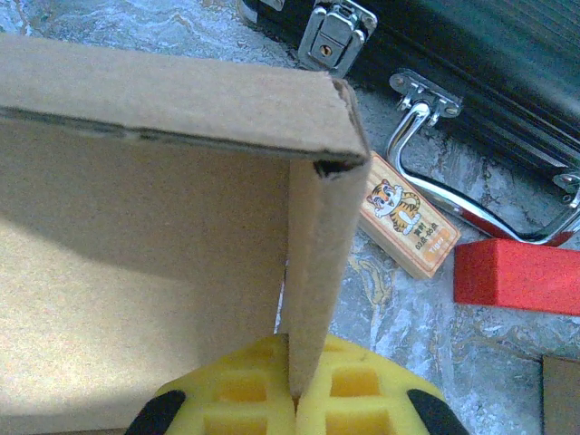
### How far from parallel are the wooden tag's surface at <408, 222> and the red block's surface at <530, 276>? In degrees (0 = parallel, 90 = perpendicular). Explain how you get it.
Normal (right, down, forward): (0.18, -0.19, -0.97)
Other normal: (0.17, -0.18, -0.97)
Result: 1 degree.

